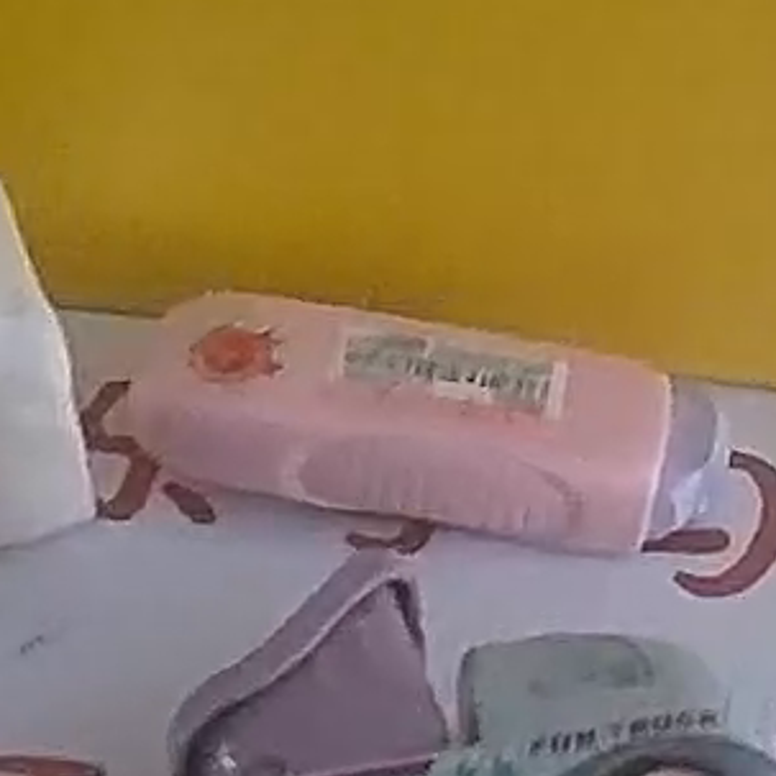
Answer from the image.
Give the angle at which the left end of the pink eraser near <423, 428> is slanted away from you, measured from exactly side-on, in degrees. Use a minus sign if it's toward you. 4
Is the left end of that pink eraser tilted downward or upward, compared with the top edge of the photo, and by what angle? Up by 11 deg
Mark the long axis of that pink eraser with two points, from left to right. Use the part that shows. <128, 374> and <717, 484>
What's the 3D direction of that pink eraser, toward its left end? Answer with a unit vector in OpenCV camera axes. x=-0.98, y=-0.18, z=0.09
